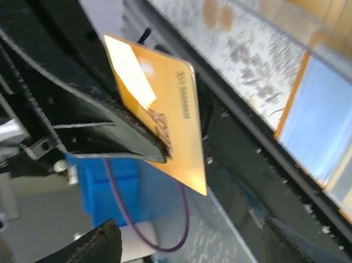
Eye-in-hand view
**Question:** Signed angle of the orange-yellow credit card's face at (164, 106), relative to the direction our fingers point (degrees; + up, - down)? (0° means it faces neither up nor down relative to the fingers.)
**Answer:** -1

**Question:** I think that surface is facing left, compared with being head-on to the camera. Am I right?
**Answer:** yes

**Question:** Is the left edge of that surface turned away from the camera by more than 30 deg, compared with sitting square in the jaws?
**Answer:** yes

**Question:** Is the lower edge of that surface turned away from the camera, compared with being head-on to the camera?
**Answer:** yes

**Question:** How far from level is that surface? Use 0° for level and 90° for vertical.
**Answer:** 27 deg

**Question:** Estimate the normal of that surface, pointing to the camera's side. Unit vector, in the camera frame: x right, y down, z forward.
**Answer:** [-0.70, 0.52, -0.50]

